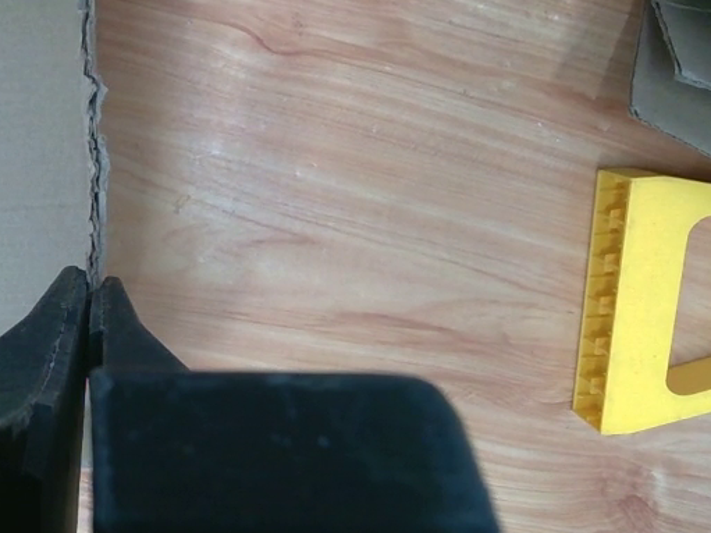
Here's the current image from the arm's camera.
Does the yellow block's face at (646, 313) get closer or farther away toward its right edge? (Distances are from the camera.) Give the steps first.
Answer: Normal (right, down, forward): x=0.30, y=0.34, z=-0.89
Result: Farther away.
